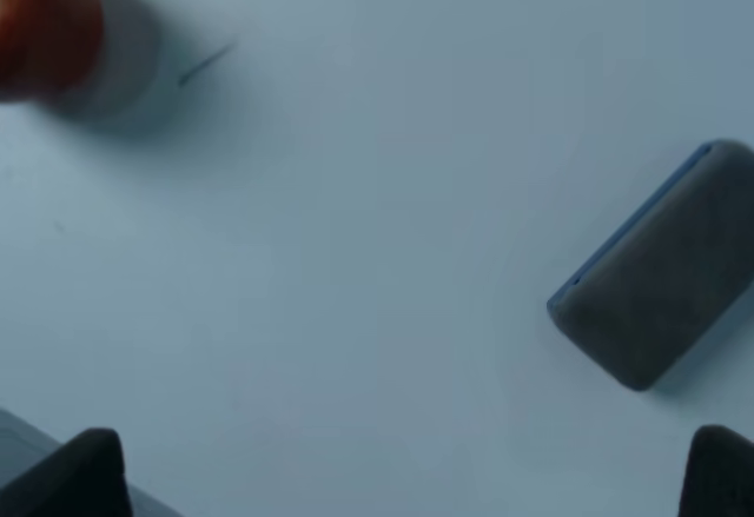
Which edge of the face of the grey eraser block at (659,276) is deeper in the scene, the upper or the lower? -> lower
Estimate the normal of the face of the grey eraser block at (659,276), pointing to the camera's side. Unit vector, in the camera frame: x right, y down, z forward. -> (-0.05, 0.12, -0.99)
